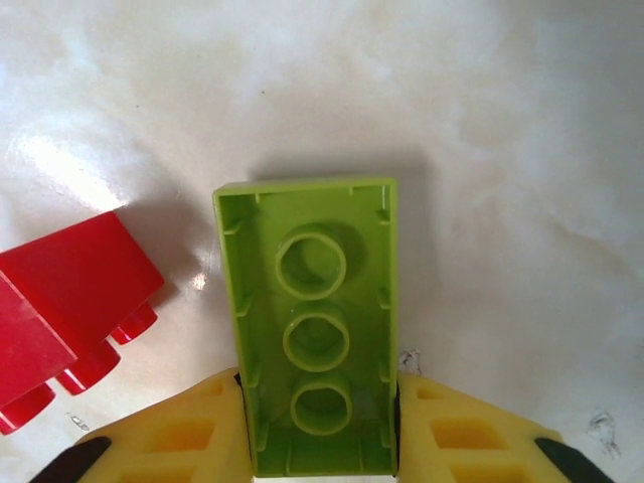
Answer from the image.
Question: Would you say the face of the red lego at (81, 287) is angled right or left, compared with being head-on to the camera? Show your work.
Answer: Normal (right, down, forward): [0.84, -0.48, -0.25]
Result: Right

